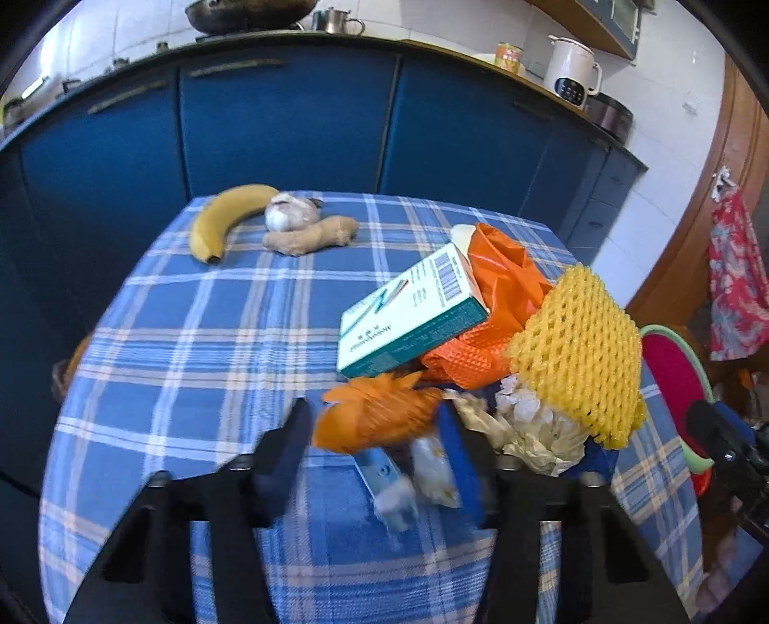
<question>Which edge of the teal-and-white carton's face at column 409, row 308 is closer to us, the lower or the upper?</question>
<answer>lower</answer>
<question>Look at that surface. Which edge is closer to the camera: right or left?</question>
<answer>right</answer>
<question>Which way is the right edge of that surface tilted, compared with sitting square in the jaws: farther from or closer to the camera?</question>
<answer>closer</answer>
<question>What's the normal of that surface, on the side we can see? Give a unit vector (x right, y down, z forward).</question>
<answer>[-0.65, -0.52, -0.56]</answer>
